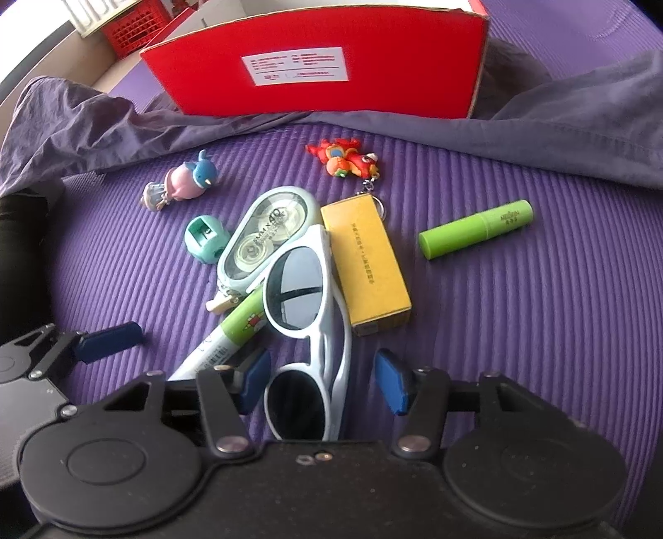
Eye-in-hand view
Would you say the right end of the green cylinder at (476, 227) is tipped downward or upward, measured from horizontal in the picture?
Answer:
Up
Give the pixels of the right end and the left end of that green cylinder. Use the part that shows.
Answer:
(531, 207) and (421, 248)
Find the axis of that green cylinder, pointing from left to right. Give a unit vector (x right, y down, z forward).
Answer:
(0.93, -0.35, -0.06)
